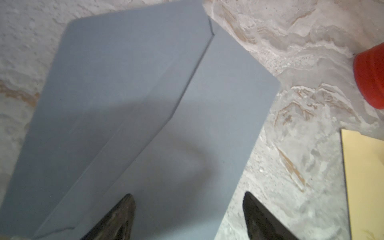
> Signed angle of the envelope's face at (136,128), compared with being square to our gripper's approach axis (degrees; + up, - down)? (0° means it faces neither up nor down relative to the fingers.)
37
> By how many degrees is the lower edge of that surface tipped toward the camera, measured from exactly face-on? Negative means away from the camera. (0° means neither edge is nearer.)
7
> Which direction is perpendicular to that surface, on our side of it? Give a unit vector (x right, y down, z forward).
[0.29, -0.18, -0.94]
